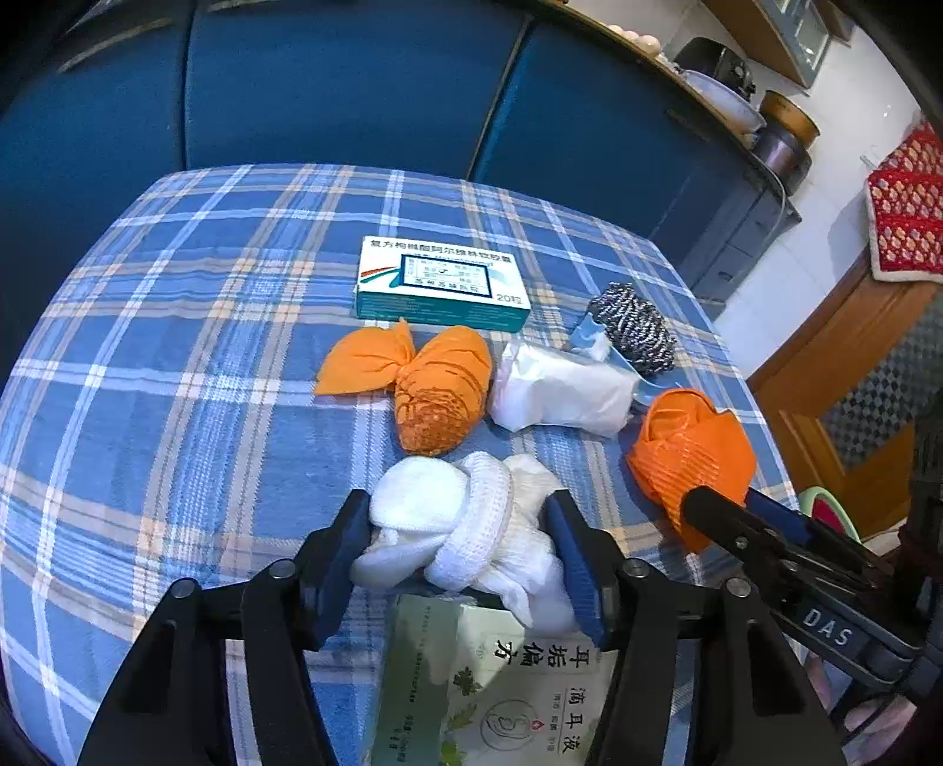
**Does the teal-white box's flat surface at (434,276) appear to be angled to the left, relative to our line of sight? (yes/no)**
No.

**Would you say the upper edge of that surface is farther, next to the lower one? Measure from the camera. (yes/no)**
Yes.

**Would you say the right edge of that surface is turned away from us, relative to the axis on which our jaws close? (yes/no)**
Yes.

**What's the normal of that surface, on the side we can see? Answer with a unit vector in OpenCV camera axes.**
(0.27, -0.55, -0.79)

